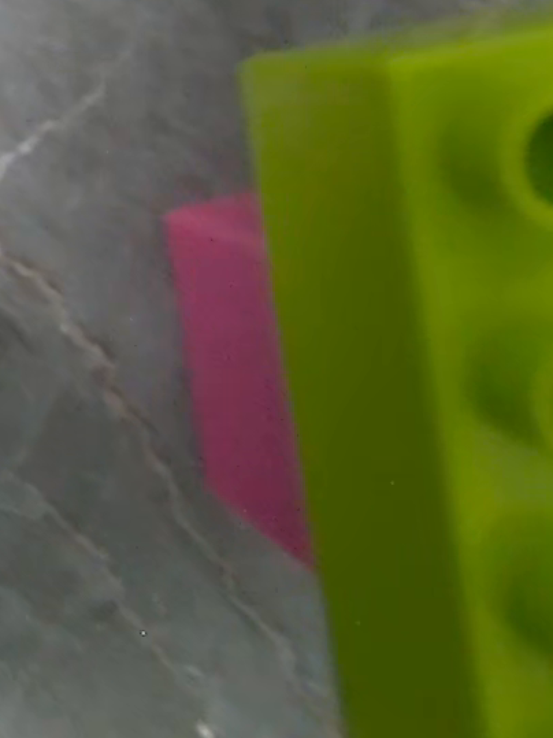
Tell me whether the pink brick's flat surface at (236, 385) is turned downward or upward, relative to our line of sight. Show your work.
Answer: Normal (right, down, forward): x=-0.86, y=0.23, z=-0.46
Result: downward
